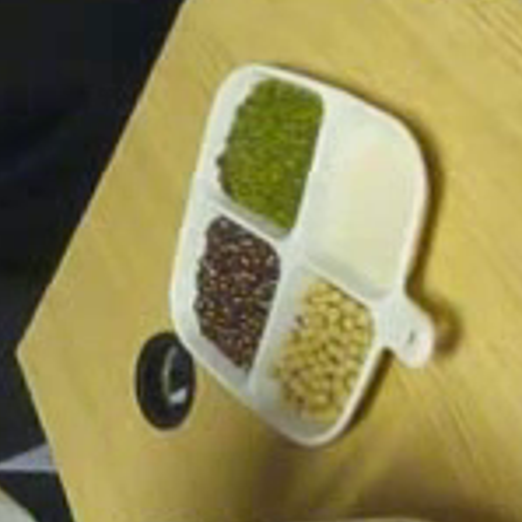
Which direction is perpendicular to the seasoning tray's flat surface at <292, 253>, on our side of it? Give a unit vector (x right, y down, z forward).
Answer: x=-0.82, y=0.02, z=-0.57
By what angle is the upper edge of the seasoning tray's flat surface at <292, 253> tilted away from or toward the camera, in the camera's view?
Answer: toward by 1 degree
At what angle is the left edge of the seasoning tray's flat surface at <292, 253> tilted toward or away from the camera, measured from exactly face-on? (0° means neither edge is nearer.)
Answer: away by 54 degrees
